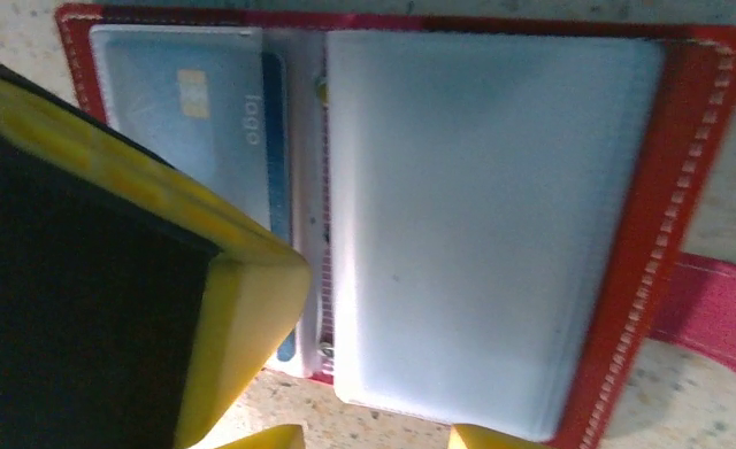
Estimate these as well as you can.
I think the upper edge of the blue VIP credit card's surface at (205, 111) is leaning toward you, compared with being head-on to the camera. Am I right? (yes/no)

yes

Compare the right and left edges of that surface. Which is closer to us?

right

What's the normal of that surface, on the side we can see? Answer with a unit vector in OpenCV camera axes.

[-0.36, 0.31, -0.88]

